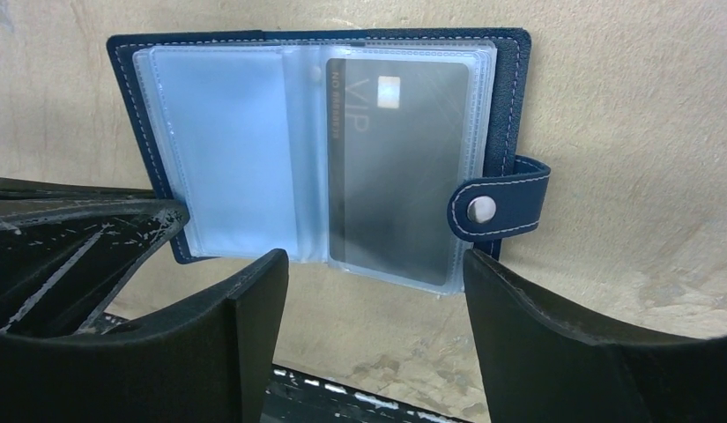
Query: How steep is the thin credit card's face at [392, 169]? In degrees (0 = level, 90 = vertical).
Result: 3 deg
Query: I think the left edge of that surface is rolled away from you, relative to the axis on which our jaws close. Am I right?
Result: Yes
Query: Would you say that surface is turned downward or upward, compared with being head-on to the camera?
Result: Down
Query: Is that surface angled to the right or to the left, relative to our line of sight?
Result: Left
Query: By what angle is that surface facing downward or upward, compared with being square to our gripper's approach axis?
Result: 29 deg up
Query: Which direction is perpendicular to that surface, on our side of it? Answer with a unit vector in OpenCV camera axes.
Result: x=-0.34, y=0.35, z=-0.87
